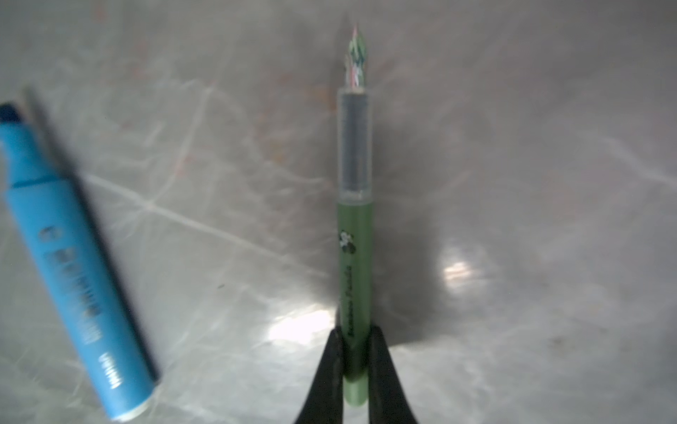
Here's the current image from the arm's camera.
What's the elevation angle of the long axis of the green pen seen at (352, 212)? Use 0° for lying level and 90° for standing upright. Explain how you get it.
Ends: upper (347, 26); lower (359, 406)
Axis, lower to upper (right, down, forward): (-0.04, -0.98, -0.20)
Up: (-0.14, 0.29, -0.95)
Result: 5 degrees
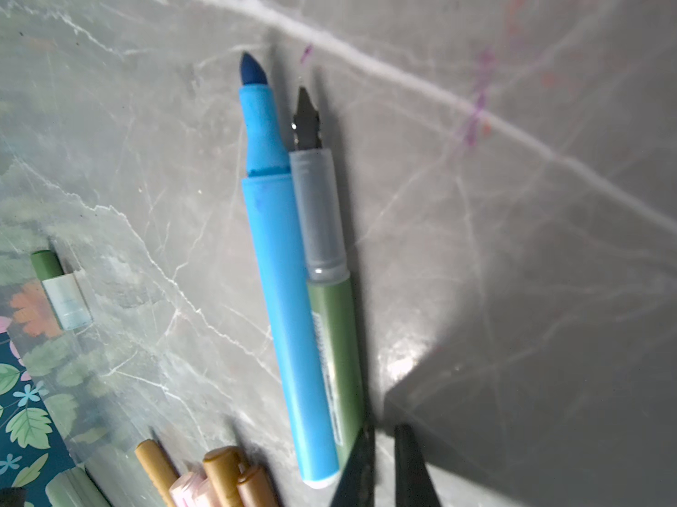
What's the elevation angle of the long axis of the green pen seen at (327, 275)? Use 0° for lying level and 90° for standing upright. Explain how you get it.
Ends: upper (300, 87); lower (355, 463)
Axis, lower to upper (right, down, forward): (-0.13, -0.97, -0.22)
Up: (-0.61, 0.28, -0.74)
Result: 1 degree
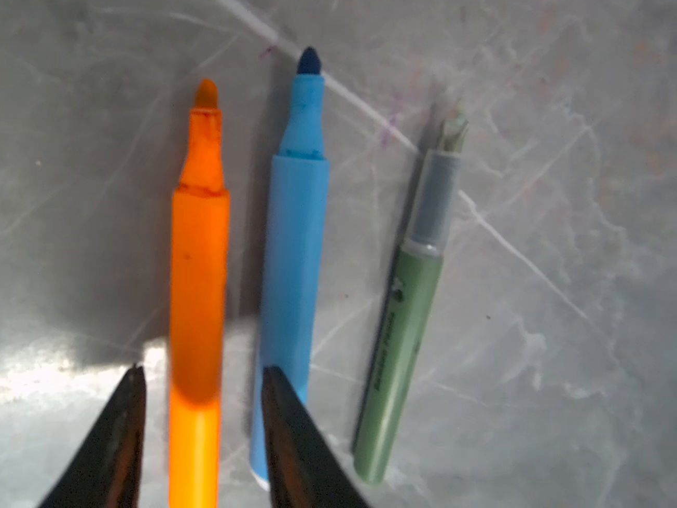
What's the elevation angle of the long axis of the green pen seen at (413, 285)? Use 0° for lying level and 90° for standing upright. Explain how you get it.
Ends: lower (365, 481); upper (458, 103)
Axis, upper to lower (right, down, forward): (-0.24, 0.95, 0.18)
Up: (0.53, 0.35, -0.77)
Result: 4 degrees
